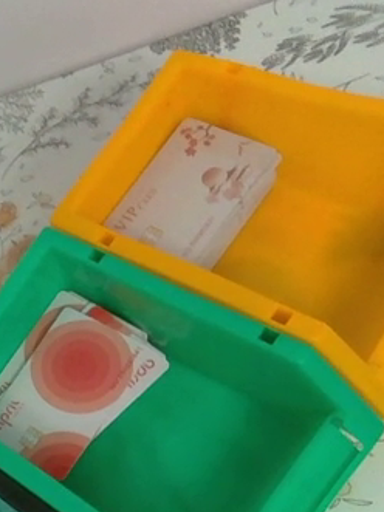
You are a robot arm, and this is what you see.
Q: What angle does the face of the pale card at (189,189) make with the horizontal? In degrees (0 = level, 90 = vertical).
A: 3°.
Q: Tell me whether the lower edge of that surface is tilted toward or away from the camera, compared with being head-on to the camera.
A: Toward.
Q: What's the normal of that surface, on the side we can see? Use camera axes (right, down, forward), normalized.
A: (-0.02, -0.43, -0.90)
